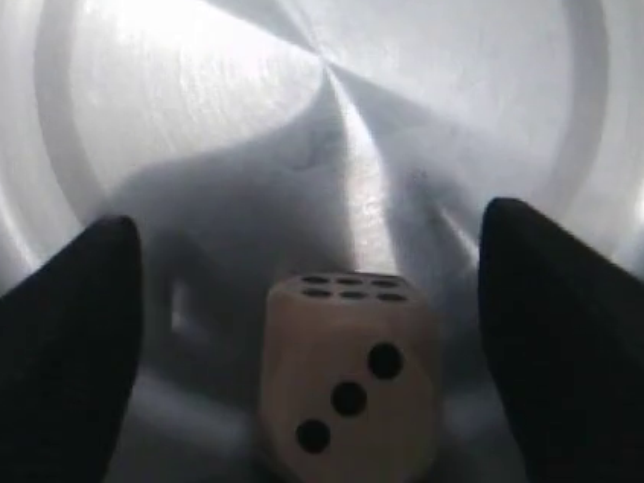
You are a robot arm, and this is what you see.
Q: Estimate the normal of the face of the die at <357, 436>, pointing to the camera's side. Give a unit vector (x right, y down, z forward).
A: (0.01, -0.02, -1.00)
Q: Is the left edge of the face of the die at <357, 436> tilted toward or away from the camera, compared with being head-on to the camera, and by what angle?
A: toward by 3°
